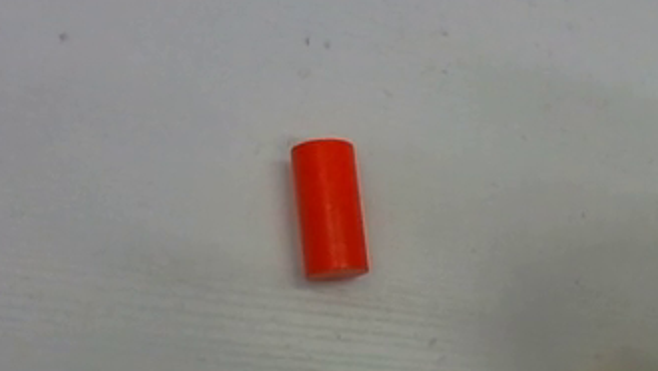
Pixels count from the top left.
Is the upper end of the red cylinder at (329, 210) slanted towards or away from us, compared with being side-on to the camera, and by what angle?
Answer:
13 degrees away from us
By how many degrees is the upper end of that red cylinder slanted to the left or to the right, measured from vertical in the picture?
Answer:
8 degrees to the left
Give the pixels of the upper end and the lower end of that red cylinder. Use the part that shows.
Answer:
(319, 140) and (338, 278)
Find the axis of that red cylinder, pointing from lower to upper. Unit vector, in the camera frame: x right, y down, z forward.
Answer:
(-0.11, -0.96, 0.26)
